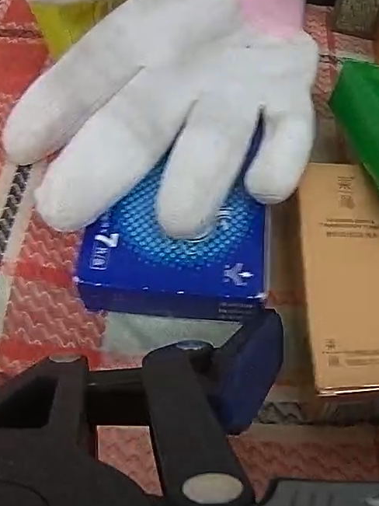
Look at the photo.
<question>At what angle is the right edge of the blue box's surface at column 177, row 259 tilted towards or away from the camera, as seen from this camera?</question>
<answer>2° towards</answer>
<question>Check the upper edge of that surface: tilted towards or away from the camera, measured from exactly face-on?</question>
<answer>away</answer>
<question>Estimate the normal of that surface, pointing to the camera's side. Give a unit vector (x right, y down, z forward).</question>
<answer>x=-0.01, y=-0.49, z=-0.87</answer>
